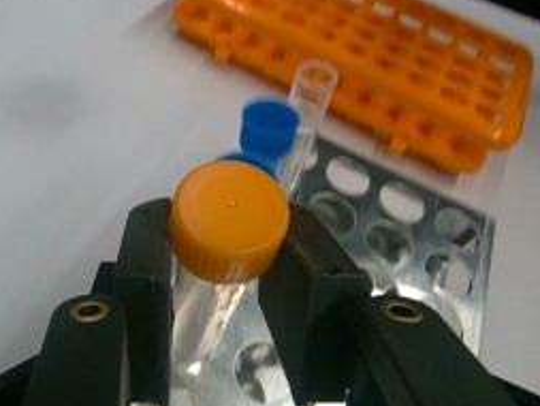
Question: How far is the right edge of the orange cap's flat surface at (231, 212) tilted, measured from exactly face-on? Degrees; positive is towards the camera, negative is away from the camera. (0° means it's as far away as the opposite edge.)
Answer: -12

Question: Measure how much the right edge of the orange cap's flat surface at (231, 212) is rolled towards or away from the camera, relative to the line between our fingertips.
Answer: away from the camera by 4°

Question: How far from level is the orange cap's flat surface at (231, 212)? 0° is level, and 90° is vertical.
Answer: 6°

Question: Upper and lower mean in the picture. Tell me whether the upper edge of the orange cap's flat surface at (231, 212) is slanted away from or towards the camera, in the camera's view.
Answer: away from the camera

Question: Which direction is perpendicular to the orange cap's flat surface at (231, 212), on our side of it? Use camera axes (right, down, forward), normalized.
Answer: x=0.24, y=-0.53, z=-0.81

